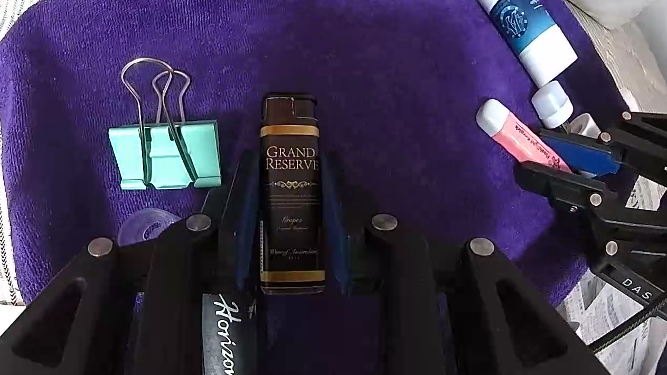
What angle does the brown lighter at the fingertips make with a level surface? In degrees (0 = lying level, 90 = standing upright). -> 0 deg.
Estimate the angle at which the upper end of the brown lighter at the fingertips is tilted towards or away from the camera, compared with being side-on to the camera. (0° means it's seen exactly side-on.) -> Away from the camera by 9 deg.
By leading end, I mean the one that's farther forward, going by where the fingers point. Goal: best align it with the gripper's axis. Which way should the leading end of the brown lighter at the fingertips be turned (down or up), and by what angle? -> Turn it down by 46 deg.
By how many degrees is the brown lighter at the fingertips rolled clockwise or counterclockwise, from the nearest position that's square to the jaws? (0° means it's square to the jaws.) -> Counterclockwise by 1 deg.
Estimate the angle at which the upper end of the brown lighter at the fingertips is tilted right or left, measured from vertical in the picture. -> 0 deg.
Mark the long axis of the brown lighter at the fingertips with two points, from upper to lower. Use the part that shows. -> (289, 93) and (291, 294)
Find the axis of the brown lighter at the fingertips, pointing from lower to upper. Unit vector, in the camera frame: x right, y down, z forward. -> x=-0.05, y=-0.99, z=0.16
